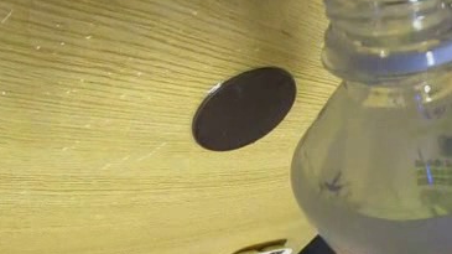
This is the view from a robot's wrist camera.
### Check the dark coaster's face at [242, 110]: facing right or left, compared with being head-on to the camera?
Right

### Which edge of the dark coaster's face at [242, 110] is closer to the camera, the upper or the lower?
The upper edge

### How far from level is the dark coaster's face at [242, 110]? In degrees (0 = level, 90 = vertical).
1 degree

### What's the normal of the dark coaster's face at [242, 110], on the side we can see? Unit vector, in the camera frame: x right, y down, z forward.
x=0.45, y=0.68, z=-0.58

